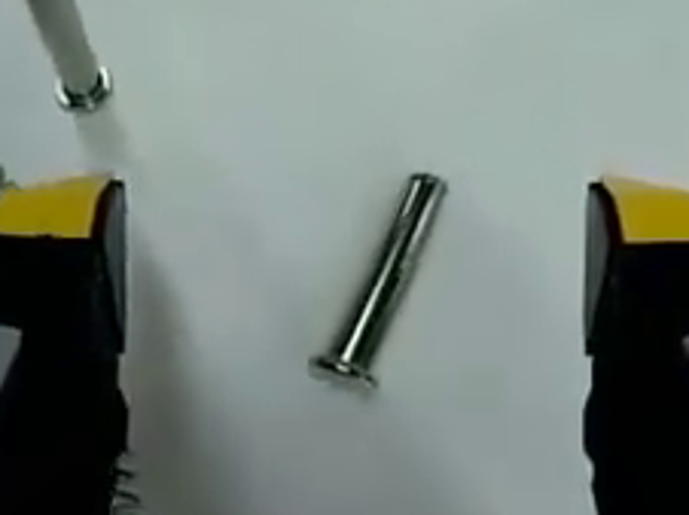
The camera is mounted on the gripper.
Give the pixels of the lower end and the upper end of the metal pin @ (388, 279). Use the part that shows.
(340, 380) and (431, 175)
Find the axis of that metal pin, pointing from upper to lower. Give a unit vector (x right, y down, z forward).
[-0.39, 0.88, -0.26]
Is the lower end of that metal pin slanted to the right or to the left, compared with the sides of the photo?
To the left
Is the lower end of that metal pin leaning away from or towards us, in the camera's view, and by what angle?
15 deg towards us
